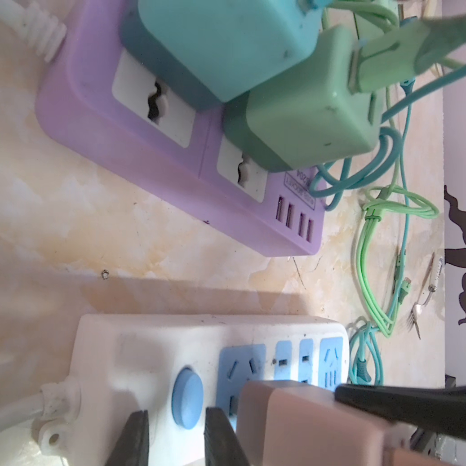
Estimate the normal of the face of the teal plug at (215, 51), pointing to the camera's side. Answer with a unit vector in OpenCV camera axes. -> x=-0.21, y=0.94, z=-0.27
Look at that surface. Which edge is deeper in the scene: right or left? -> Left.
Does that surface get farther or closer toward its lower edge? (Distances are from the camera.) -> Farther.
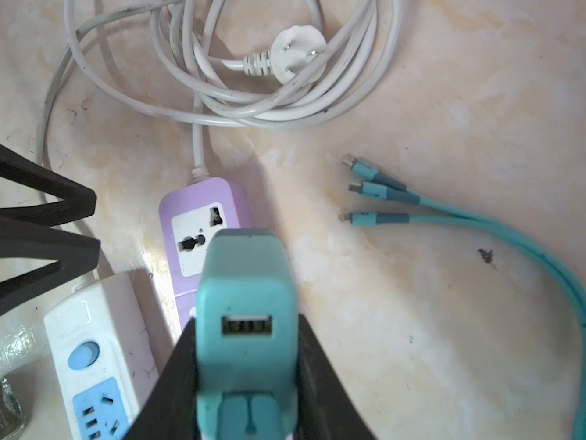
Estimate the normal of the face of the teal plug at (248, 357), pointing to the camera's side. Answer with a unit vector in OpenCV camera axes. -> x=0.18, y=0.18, z=-0.97
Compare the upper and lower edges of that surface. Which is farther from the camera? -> Lower.
